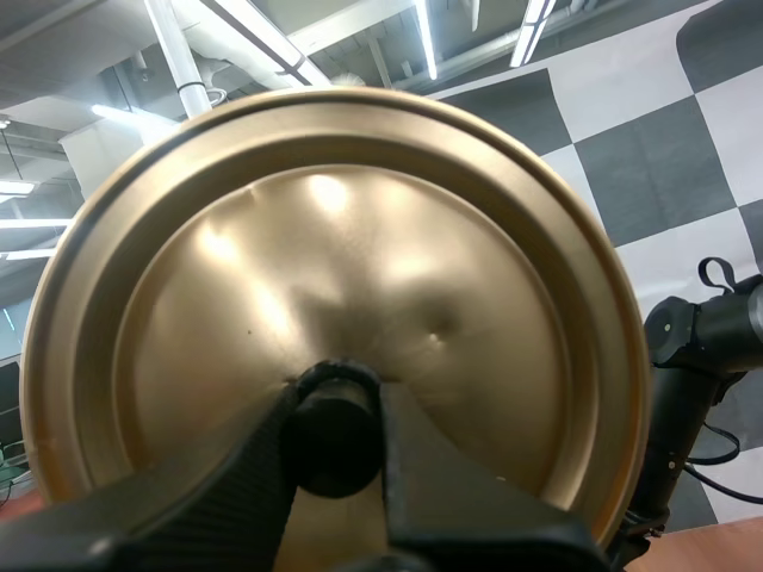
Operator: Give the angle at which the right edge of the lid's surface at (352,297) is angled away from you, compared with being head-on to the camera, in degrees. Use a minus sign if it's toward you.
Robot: -5
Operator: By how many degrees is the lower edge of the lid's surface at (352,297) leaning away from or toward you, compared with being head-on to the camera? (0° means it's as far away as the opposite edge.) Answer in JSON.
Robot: {"direction": "away", "degrees": 1}
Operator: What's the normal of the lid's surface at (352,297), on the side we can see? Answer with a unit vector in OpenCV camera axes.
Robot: x=-0.02, y=-0.01, z=-1.00
